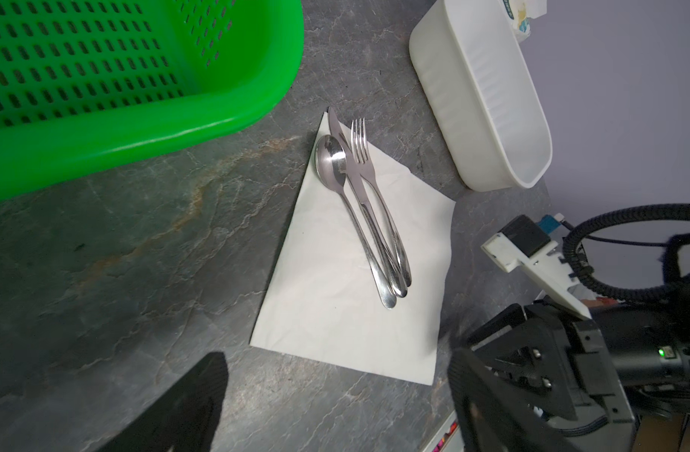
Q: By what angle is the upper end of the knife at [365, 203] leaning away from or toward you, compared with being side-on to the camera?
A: 3° toward me
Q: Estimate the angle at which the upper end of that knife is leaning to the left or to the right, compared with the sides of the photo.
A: 21° to the left
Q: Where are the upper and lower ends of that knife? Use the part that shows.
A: [328, 107] and [402, 297]
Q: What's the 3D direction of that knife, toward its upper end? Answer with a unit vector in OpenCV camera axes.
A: [-0.39, -0.92, -0.09]
